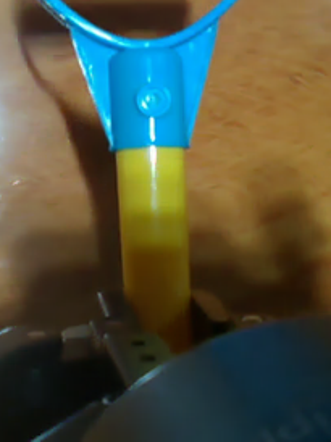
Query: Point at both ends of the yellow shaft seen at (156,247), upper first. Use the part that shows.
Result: (149,148) and (164,351)
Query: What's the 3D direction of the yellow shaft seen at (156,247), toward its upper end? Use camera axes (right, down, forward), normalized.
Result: [-0.06, -1.00, -0.06]
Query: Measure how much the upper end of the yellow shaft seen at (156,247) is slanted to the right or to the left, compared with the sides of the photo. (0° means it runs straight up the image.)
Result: 4° left
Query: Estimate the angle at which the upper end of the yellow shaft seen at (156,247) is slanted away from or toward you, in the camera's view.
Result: 6° toward
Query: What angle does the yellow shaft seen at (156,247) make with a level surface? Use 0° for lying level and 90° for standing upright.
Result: 1°
